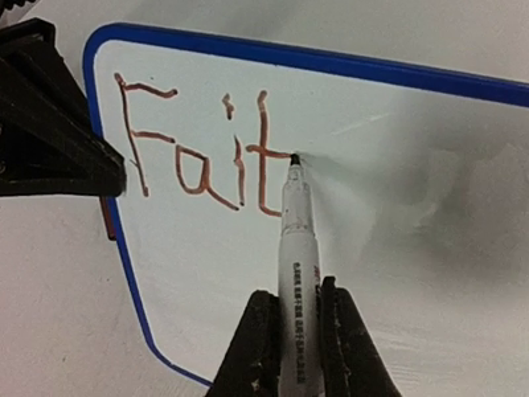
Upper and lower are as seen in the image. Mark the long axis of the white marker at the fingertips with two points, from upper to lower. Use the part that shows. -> <296, 155> and <301, 396>
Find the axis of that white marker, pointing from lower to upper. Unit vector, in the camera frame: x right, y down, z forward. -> (0.05, -0.56, 0.83)
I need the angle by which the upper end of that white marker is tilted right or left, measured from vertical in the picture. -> Left by 1 degree.
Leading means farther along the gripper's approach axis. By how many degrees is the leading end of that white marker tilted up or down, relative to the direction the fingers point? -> Down by 7 degrees.
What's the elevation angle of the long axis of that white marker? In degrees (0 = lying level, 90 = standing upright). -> 32 degrees.
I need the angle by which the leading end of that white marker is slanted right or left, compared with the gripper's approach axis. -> 0 degrees.
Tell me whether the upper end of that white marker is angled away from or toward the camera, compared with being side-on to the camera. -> Away.
